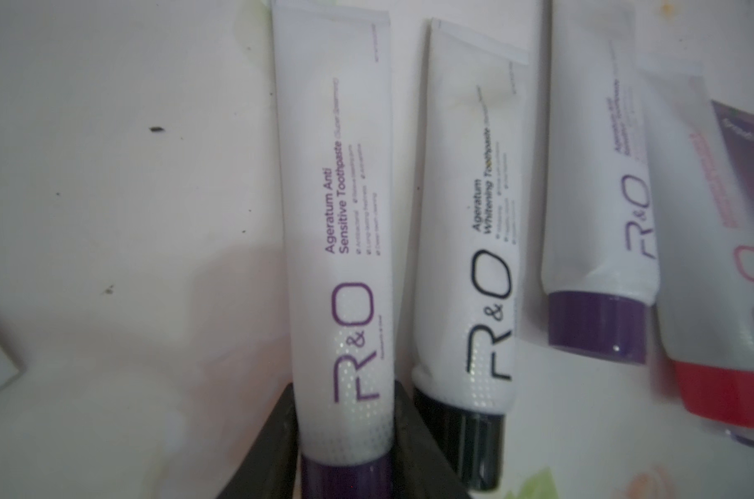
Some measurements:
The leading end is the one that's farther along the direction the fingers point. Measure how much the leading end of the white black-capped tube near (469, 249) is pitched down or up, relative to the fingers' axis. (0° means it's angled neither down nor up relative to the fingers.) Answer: up by 47°
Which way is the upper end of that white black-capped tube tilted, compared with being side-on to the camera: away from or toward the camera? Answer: away
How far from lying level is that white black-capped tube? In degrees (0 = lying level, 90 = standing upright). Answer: 8°
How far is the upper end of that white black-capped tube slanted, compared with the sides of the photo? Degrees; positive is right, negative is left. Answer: 3
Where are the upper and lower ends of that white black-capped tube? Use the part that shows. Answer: (482, 8) and (456, 486)
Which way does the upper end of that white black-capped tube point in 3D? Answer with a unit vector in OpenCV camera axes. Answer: [0.15, -0.95, 0.27]
